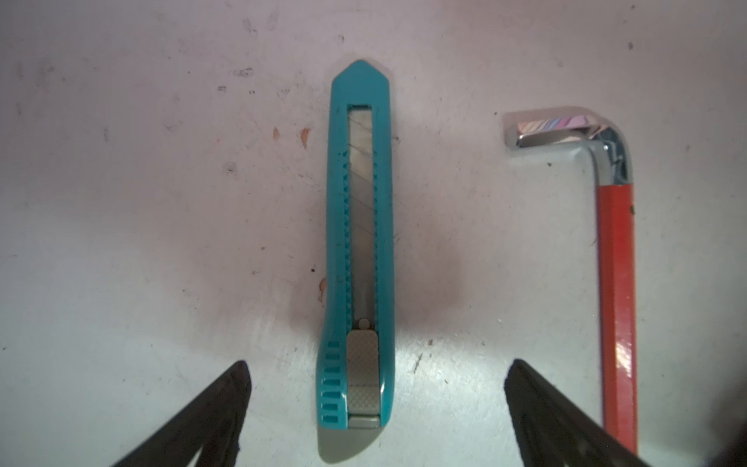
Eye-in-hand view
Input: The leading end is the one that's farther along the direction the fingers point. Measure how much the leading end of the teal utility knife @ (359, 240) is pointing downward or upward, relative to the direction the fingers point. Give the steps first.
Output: Ends: upper (364, 60); lower (354, 429)
Axis, lower to upper (right, down, forward): (0.03, -1.00, -0.05)
Fingers: (0.00, -0.46, 0.89)
Result: Upward by 66 degrees.
